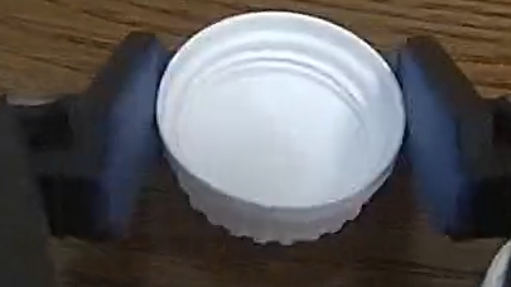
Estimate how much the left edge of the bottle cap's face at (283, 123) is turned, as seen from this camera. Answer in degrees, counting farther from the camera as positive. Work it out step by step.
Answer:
Normal (right, down, forward): x=0.04, y=-0.40, z=-0.91
Result: -4
